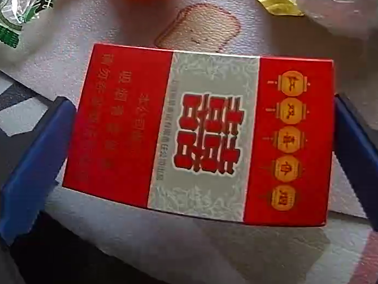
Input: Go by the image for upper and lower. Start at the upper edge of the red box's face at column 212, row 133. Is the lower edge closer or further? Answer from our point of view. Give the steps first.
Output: Normal (right, down, forward): (-0.18, -0.12, -0.98)
Result: Closer.
